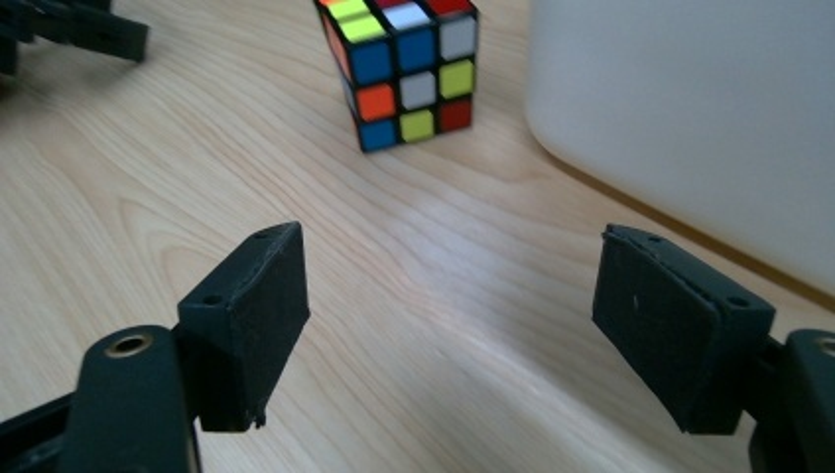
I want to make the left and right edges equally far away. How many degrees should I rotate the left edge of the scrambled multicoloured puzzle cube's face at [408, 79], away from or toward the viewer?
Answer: turn it away from the viewer by 21°
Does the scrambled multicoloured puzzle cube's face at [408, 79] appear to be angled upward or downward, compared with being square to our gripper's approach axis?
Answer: down
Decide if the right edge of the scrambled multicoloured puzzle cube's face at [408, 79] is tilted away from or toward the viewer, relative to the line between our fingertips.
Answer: away
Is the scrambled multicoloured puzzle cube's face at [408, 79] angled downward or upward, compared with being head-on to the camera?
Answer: down
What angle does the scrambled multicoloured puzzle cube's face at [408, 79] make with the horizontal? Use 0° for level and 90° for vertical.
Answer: 90°
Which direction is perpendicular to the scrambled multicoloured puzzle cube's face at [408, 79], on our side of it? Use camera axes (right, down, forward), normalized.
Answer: [0.32, 0.75, -0.58]
